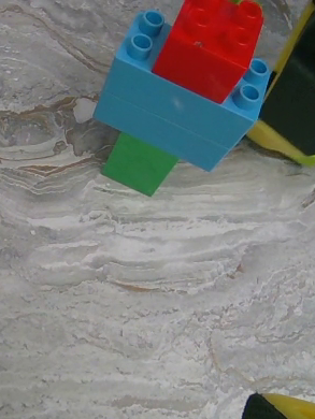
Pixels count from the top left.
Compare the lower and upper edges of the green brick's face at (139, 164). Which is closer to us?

upper

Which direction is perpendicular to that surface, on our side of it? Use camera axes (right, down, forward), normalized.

(-0.25, 0.77, -0.59)

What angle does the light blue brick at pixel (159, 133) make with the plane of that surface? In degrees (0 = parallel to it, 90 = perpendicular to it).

3 degrees

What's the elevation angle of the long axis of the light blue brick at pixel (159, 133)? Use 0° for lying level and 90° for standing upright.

0 degrees

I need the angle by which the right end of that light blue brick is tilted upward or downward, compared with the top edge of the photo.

26 degrees down

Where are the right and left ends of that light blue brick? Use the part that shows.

(221, 163) and (98, 103)

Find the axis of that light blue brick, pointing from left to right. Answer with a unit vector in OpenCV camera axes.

(0.88, 0.46, 0.14)

